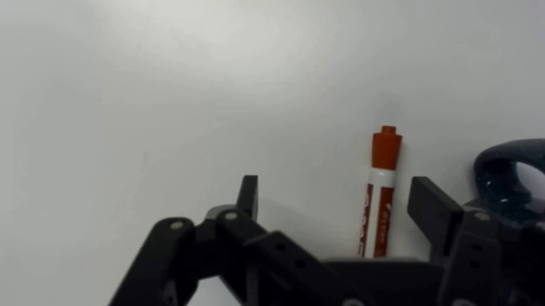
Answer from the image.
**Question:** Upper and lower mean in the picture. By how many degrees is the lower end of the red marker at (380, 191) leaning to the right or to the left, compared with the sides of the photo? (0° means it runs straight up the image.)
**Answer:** To the left by 7 degrees.

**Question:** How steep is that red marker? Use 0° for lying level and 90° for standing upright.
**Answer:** 2 degrees.

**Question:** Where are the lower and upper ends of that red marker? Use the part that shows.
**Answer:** (371, 259) and (388, 126)

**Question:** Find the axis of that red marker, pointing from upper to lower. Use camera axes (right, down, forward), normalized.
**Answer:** x=-0.13, y=0.99, z=0.00

